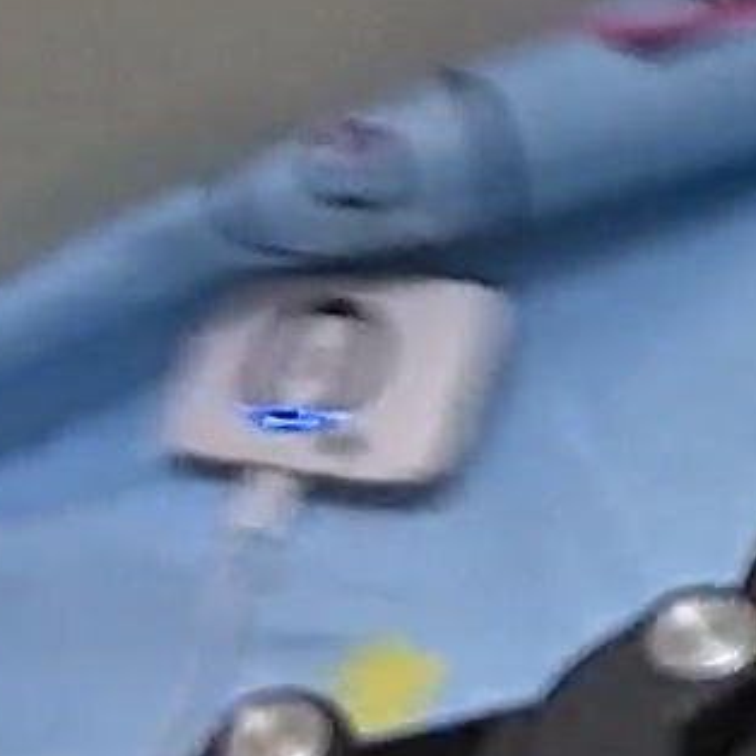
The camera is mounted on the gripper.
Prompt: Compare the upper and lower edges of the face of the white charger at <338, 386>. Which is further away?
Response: Upper

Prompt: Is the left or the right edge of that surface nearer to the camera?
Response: Right

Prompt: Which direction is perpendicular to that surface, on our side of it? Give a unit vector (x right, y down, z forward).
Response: x=-0.47, y=-0.49, z=-0.74

